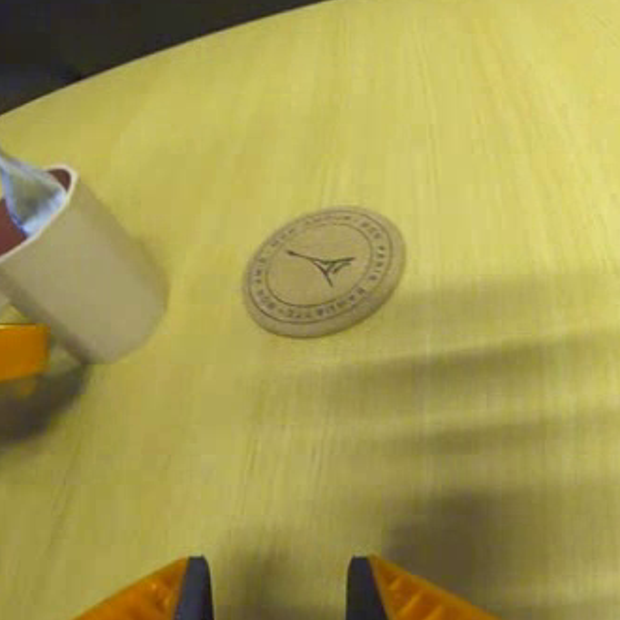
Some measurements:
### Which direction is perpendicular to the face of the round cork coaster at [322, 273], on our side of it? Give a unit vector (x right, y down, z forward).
(-0.38, -0.57, -0.73)

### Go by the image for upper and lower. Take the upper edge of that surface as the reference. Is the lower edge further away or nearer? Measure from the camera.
Nearer

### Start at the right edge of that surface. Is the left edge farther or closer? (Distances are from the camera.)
Farther

